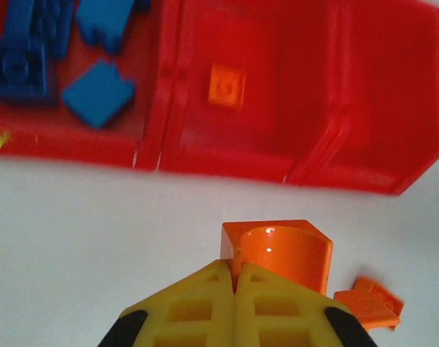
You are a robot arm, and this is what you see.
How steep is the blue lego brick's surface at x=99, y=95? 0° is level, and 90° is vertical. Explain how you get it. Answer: Normal (right, down, forward): x=0.33, y=-0.07, z=-0.94
Up: x=0.31, y=-0.07, z=-0.95
Result: 2 degrees
